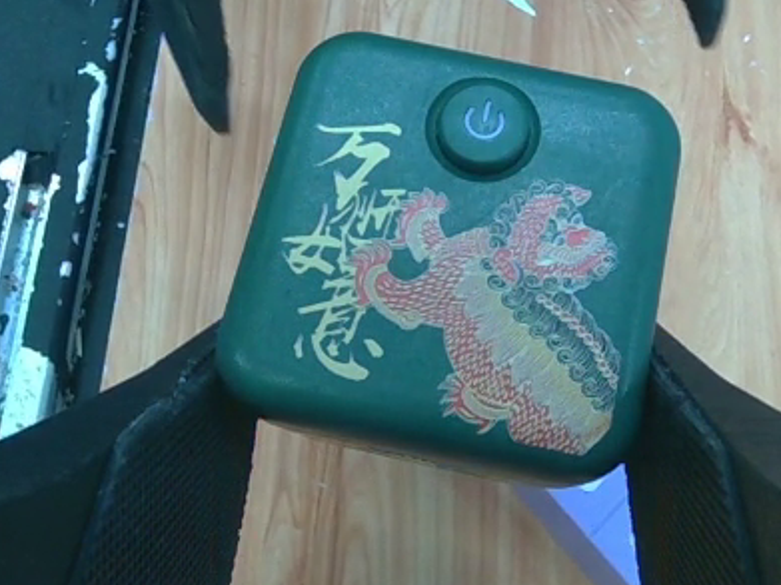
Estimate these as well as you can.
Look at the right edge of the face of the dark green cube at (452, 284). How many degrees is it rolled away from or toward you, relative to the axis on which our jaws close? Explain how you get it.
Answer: Normal (right, down, forward): [-0.07, -0.22, -0.97]
Line between the fingertips: [1.00, 0.01, -0.10]
Result: Away by 1°.
